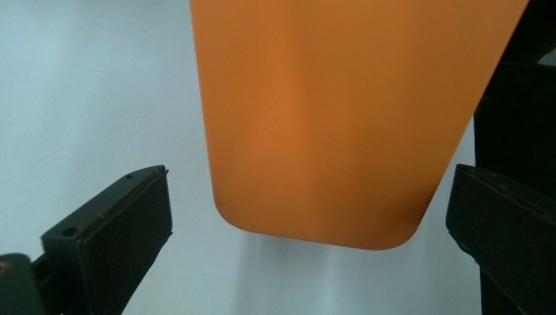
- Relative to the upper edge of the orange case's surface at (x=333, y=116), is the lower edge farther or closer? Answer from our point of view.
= Farther
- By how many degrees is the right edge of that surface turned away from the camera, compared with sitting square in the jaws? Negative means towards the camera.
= -9
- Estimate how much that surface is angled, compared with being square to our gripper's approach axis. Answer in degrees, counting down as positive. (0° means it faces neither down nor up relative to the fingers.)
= 17
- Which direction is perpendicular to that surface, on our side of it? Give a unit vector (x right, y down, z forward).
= (-0.16, 0.56, -0.81)
